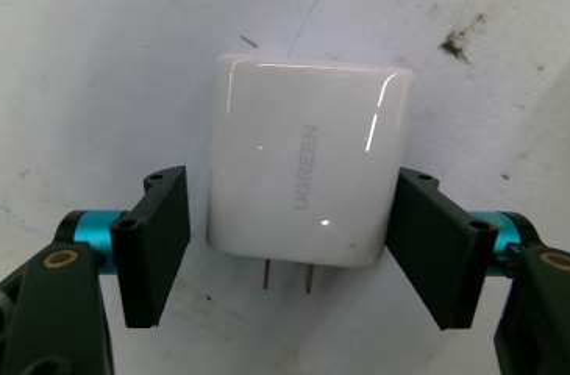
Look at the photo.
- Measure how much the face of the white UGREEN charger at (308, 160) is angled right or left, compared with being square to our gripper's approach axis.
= 4 deg left
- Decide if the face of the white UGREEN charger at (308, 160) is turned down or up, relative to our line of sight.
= down
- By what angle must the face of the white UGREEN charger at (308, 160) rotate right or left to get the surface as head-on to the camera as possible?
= turn it 4 deg left
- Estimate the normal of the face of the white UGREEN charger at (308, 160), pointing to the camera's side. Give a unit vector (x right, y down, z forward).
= (0.01, 0.23, -0.97)
